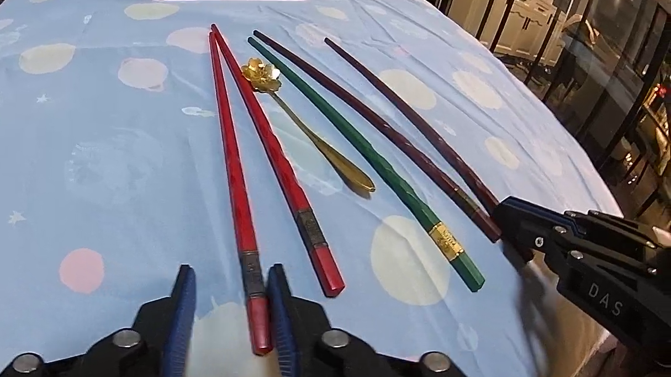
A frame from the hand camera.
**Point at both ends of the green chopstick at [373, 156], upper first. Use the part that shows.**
[248, 38] and [479, 289]

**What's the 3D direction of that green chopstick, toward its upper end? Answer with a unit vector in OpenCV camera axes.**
[-0.58, -0.71, 0.41]

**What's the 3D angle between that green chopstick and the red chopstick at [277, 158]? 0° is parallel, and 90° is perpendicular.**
12°

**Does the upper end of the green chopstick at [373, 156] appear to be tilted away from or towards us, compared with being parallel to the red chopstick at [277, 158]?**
Towards

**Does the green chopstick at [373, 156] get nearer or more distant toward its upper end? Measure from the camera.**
More distant

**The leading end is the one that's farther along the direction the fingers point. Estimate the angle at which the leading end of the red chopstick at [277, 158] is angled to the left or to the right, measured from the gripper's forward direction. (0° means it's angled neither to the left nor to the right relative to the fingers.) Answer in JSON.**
{"direction": "left", "degrees": 16}

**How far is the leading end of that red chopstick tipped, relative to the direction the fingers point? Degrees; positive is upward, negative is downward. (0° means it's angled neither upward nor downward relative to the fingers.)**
35

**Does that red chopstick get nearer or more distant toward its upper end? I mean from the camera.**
More distant

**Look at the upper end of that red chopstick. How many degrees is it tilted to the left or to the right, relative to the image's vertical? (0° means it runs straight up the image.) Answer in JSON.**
{"direction": "left", "degrees": 25}

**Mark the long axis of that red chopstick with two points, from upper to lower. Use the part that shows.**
[211, 24] and [337, 295]

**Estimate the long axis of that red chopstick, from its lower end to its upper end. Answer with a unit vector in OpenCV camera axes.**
[-0.41, -0.75, 0.51]

